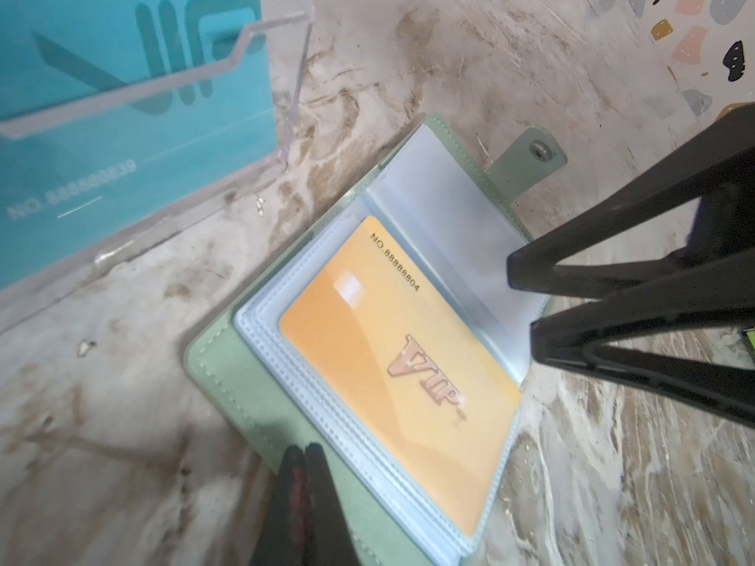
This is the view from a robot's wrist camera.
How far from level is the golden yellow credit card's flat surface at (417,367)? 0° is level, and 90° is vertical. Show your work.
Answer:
Normal (right, down, forward): (0.59, -0.27, -0.76)
Up: (0.61, -0.28, -0.74)
Result: 2 degrees
